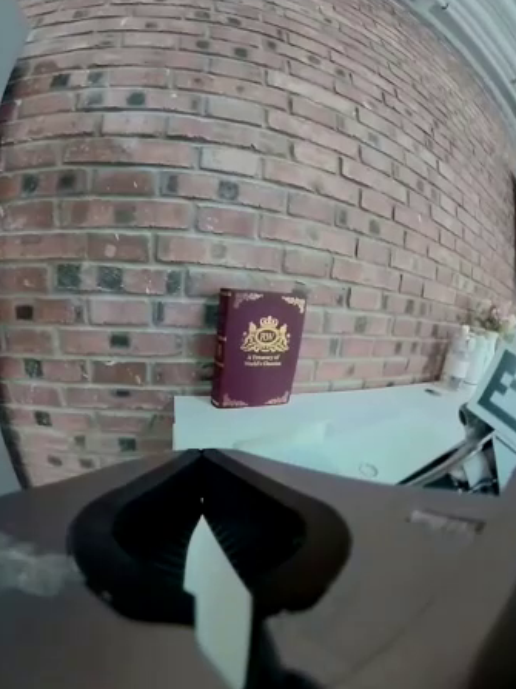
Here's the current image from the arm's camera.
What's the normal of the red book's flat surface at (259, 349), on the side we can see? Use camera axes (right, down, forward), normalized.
x=0.43, y=0.26, z=-0.87

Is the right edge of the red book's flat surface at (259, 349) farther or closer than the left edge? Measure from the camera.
Farther.

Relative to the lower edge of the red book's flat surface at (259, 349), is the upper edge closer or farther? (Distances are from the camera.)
Closer.

